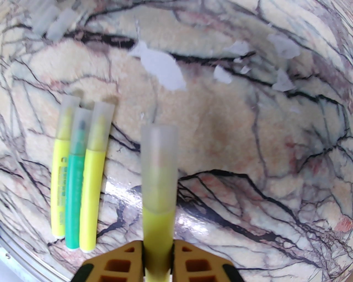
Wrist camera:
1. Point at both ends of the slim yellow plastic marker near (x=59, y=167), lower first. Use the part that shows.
(x=58, y=238) and (x=71, y=95)
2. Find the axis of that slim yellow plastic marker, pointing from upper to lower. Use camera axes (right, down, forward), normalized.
[-0.23, 0.97, 0.06]
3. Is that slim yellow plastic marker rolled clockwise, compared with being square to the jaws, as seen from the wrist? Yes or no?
yes
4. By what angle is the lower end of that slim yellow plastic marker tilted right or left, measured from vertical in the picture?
5° left
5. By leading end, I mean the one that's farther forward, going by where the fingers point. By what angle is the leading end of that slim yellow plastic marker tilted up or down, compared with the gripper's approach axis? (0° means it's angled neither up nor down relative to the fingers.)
68° up
